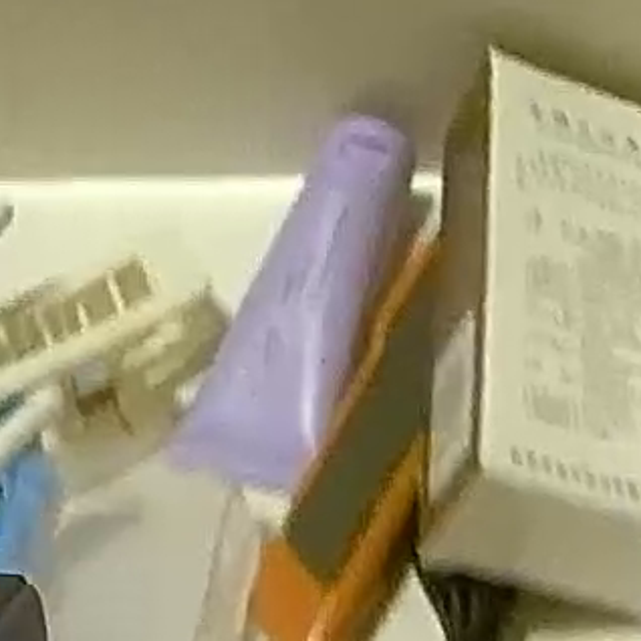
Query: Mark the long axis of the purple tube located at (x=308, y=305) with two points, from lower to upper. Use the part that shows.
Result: (x=232, y=488) and (x=384, y=121)
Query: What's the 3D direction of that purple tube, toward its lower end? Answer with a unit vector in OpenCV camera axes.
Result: [-0.34, 0.84, -0.41]
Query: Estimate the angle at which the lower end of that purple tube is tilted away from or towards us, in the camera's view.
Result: 25 degrees towards us
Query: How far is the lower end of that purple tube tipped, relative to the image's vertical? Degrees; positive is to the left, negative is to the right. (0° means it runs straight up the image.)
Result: 23
